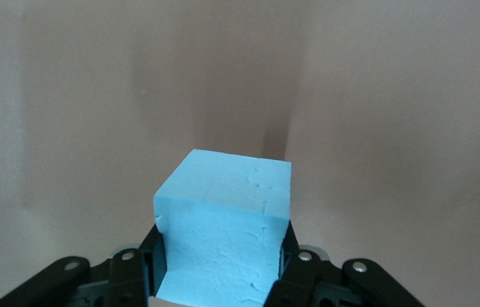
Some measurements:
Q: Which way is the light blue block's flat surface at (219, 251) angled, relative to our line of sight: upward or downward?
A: downward
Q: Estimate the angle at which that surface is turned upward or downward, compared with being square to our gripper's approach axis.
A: downward by 9°
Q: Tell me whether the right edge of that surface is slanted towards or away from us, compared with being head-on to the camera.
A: towards us
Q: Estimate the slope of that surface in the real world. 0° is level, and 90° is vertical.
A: 3°
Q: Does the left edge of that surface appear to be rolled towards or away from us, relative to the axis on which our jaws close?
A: away from us
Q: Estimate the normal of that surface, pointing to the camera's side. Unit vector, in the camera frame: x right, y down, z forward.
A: x=-0.16, y=0.32, z=-0.93
